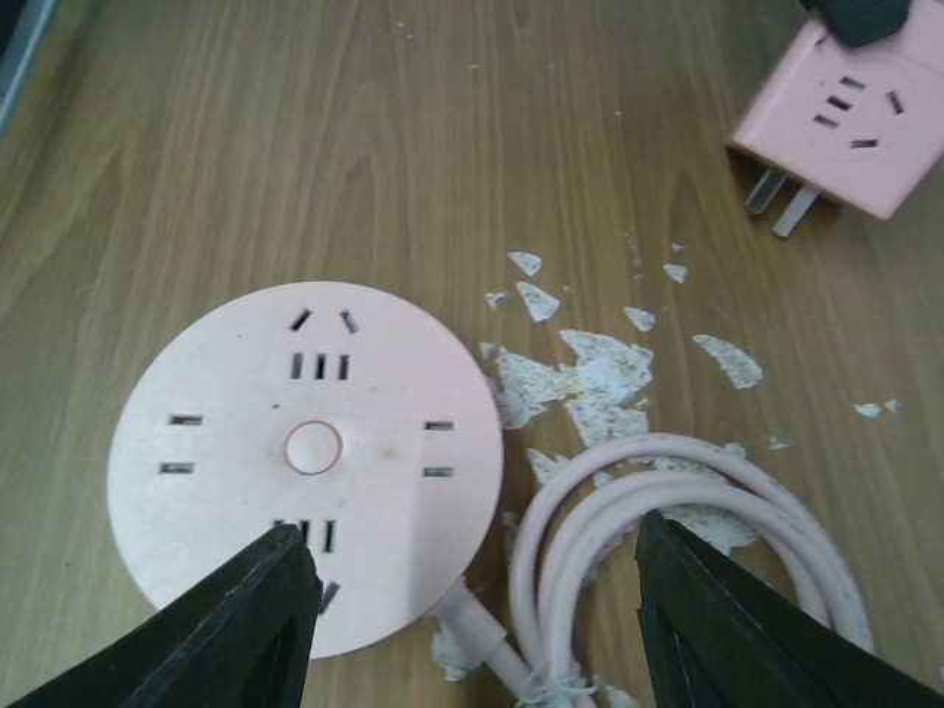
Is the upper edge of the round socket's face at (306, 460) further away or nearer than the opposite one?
Further away.
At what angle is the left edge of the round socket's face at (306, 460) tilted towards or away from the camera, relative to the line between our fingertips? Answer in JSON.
{"direction": "towards", "degrees": 7}
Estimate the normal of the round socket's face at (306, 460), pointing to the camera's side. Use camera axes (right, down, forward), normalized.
x=0.11, y=-0.41, z=-0.91
